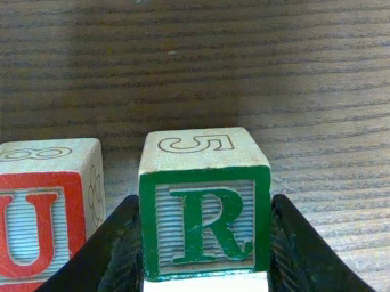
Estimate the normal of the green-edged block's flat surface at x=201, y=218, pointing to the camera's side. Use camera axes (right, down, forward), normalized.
[0.04, 0.20, -0.98]

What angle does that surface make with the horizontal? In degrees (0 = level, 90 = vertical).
5 deg

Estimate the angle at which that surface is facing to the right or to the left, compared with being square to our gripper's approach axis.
3 deg right

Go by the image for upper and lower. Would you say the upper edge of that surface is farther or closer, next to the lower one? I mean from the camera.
closer

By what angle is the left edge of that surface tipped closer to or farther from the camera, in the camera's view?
4 deg closer

